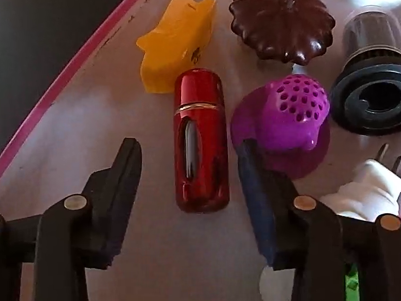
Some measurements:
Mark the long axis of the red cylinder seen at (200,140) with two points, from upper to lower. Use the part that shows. (197,67) and (203,212)
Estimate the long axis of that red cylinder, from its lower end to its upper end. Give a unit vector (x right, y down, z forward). x=-0.04, y=-0.97, z=0.22
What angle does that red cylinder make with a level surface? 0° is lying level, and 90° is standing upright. 7 deg
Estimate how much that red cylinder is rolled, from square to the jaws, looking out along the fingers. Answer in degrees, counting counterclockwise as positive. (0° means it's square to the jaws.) 2
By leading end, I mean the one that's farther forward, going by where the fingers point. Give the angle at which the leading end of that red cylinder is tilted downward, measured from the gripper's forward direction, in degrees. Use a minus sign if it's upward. -46
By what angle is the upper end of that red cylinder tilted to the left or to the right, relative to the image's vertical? Left by 2 deg
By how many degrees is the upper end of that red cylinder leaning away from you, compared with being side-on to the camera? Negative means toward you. 16
